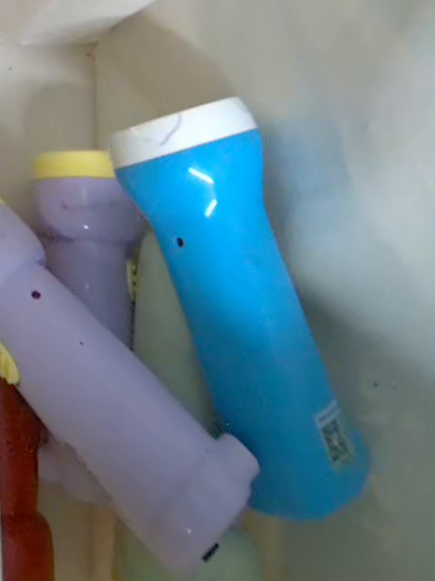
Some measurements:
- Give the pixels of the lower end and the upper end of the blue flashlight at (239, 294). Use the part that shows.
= (323, 517) and (171, 114)
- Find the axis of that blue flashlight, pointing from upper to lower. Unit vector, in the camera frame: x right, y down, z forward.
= (0.27, 0.88, 0.38)
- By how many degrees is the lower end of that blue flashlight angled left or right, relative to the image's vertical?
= 21 deg right
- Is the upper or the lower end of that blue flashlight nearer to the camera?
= Upper
